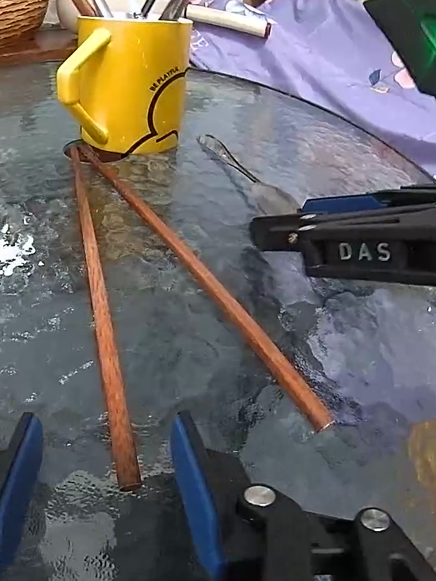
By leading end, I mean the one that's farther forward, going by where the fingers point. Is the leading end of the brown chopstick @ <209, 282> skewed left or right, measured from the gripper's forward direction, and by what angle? left by 28°
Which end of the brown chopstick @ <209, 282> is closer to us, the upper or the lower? lower
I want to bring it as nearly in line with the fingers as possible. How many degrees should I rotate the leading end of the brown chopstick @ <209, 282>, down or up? turn it down by 33°
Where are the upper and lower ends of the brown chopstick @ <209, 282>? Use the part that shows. <79, 145> and <326, 427>
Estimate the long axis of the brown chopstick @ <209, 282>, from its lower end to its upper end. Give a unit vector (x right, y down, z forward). (-0.56, -0.64, 0.52)
